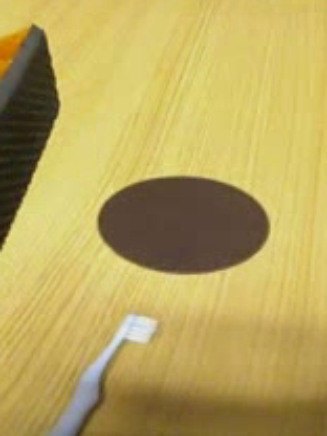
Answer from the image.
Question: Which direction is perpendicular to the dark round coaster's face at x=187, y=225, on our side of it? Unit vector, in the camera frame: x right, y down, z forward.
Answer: x=0.01, y=-0.61, z=-0.79

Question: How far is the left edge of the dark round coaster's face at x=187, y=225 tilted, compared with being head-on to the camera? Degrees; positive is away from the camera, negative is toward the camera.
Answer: -2

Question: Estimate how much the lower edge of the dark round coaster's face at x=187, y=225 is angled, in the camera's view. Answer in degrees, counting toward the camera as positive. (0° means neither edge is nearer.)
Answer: 37

